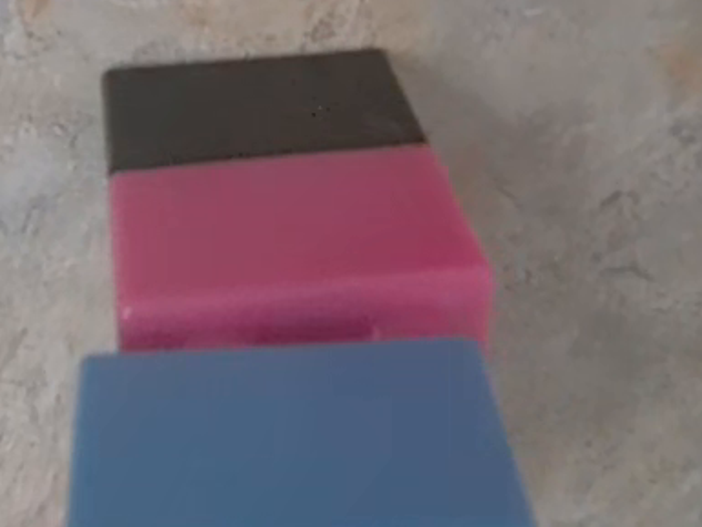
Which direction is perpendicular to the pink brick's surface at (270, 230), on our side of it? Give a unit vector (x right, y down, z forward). [0.00, -0.78, -0.63]
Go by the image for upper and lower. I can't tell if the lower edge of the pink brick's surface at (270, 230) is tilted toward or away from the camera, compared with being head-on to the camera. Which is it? Toward.
